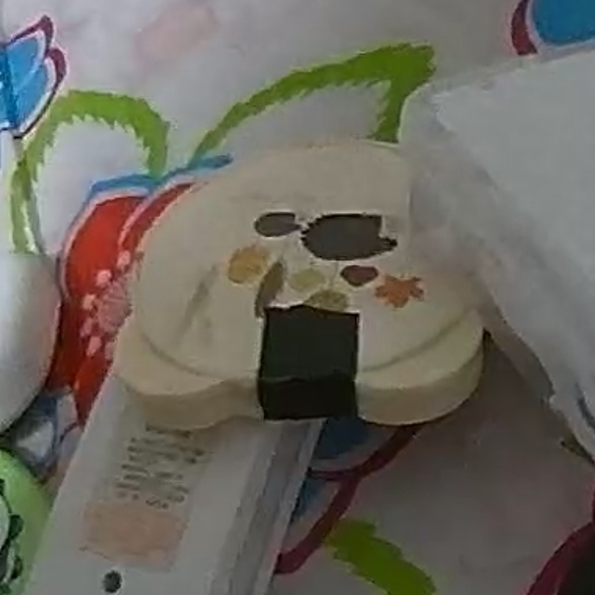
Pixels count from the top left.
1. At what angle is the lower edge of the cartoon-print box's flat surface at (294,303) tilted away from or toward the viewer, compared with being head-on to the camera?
48 deg toward the viewer
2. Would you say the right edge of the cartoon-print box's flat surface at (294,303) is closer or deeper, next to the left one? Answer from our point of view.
closer
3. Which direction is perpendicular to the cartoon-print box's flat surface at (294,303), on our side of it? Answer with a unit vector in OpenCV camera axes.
[-0.15, -0.74, -0.66]
